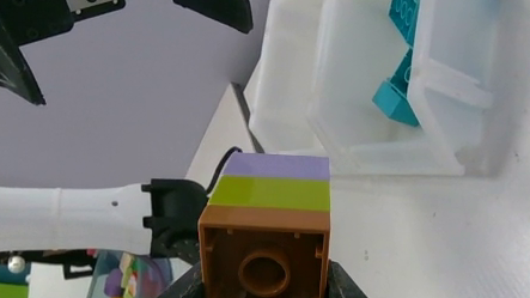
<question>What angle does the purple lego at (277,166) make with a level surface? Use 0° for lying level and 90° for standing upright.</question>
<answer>58°</answer>
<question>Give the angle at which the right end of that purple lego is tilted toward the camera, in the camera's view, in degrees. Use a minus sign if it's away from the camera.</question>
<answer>2</answer>
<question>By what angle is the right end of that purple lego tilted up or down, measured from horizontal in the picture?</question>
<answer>down by 3°</answer>
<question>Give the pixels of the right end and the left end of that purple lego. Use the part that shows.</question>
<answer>(330,169) and (224,164)</answer>
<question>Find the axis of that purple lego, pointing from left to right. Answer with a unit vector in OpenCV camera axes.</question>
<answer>[1.00, 0.05, -0.07]</answer>
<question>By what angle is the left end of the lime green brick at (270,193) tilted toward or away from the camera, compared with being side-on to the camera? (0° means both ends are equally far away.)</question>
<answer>away from the camera by 6°</answer>
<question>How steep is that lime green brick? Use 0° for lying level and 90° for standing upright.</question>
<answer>56°</answer>
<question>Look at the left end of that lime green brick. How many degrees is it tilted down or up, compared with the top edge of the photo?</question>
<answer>up by 3°</answer>
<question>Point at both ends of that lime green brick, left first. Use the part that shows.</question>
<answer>(210,189) and (330,196)</answer>
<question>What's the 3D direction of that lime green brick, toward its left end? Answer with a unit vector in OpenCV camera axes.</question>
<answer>[-0.99, -0.04, 0.11]</answer>
